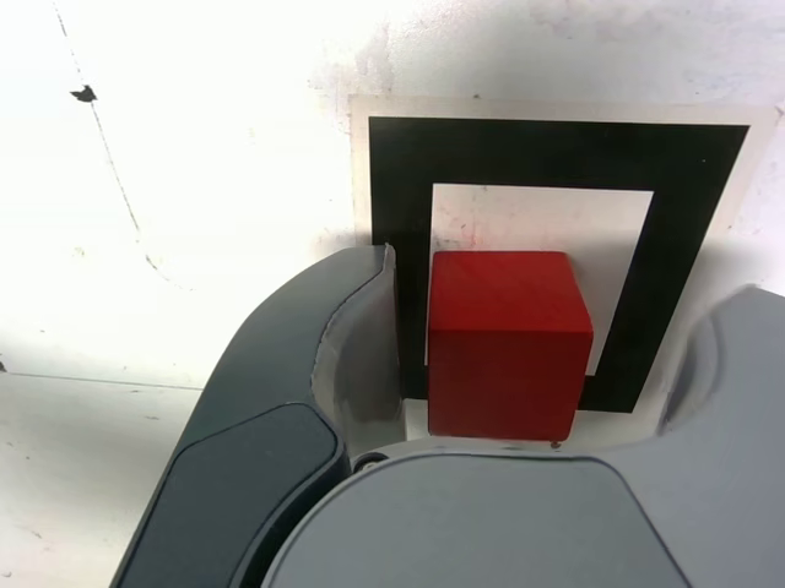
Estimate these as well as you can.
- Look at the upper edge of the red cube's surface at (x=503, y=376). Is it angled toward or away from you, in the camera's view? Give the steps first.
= Normal (right, down, forward): x=-0.09, y=0.53, z=-0.84
Result: toward
